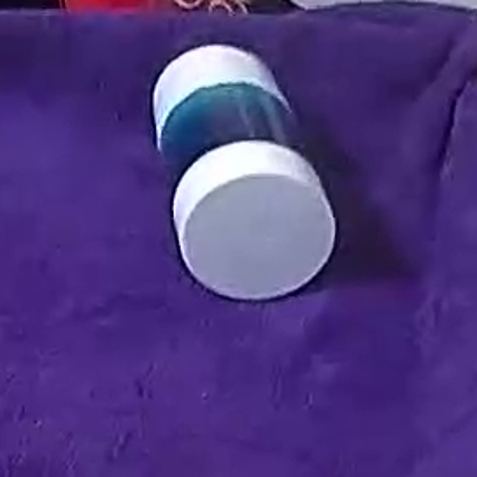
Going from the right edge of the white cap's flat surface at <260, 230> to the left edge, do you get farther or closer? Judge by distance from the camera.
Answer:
closer
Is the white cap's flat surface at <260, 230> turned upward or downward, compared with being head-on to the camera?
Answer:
downward
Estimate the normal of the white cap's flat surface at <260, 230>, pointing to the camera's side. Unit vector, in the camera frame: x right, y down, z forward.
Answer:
x=0.11, y=0.49, z=-0.87
